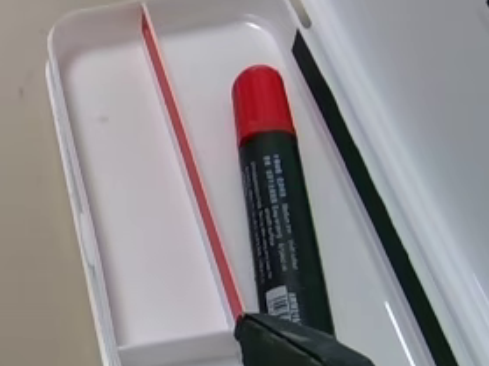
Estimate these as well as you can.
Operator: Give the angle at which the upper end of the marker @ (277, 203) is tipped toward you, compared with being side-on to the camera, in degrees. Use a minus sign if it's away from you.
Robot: -35
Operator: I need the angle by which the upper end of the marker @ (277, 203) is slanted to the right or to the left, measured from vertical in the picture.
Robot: To the left by 10 degrees.
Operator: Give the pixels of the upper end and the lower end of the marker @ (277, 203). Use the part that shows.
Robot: (253, 66) and (299, 337)
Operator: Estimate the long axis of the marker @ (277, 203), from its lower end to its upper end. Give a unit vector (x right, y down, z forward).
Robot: x=-0.13, y=-0.80, z=0.59
